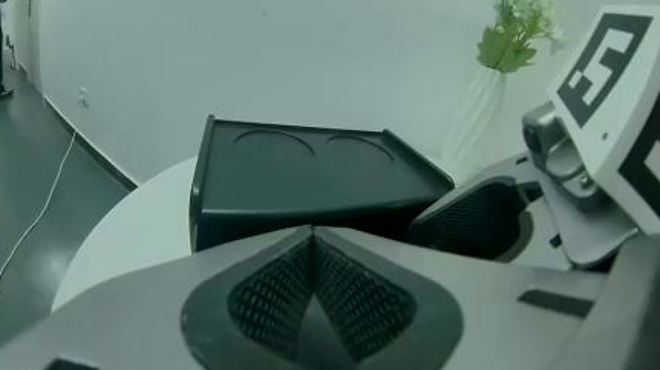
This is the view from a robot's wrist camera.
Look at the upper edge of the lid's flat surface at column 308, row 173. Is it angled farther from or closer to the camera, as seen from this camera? Farther
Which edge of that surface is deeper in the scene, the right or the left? Right
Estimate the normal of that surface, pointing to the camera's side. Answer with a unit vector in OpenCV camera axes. [0.25, -0.77, -0.58]
